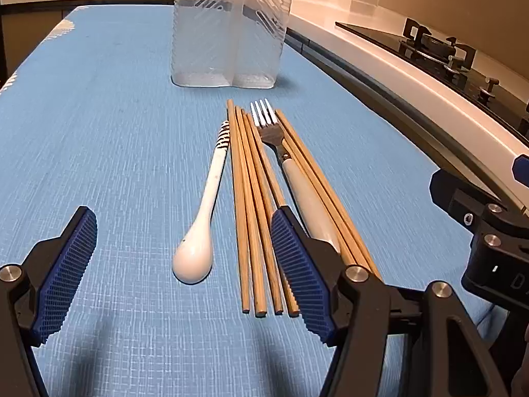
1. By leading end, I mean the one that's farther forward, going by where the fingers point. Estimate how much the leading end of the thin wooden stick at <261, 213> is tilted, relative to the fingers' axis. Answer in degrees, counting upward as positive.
16
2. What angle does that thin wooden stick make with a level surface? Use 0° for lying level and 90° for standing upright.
0 degrees
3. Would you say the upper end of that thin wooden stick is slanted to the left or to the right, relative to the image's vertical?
Left
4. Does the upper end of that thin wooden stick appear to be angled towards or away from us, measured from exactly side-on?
Away
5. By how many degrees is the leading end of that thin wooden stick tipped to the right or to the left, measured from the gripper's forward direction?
3 degrees right
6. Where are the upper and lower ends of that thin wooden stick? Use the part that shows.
<241, 111> and <277, 314>
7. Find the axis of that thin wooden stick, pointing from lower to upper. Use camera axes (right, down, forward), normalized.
[-0.15, -0.69, 0.71]
